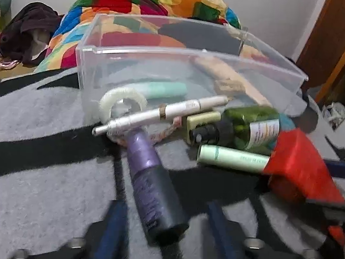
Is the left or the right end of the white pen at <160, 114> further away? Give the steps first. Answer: Ends: right <229, 98>; left <92, 133>
Axis, left to right (right, down, forward): [0.85, -0.25, 0.47]
Result: Right
